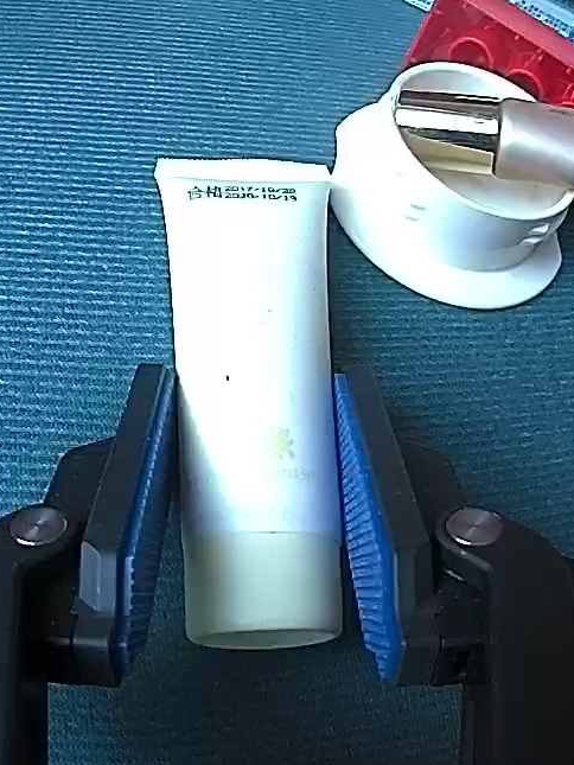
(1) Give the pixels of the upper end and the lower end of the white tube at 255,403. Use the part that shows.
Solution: 241,155 and 269,649
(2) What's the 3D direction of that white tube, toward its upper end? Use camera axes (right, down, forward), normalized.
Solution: (-0.07, -0.94, 0.32)
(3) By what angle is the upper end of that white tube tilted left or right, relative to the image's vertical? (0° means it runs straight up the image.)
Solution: 3° left.
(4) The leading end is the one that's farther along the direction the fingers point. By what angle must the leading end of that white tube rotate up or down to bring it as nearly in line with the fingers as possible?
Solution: Turn it 42° down.
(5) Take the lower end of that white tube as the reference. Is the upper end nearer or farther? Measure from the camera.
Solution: Farther.
